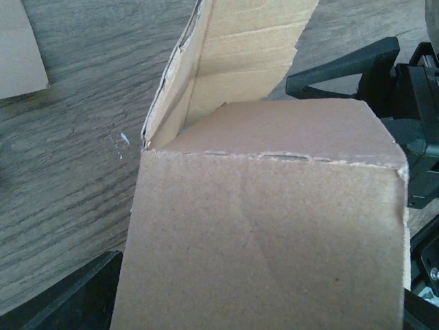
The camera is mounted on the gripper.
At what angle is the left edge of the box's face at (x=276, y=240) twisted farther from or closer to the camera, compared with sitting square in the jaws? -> farther from the camera by 8°
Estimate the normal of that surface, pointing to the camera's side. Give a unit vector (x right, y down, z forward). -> [-0.15, -0.13, -0.98]
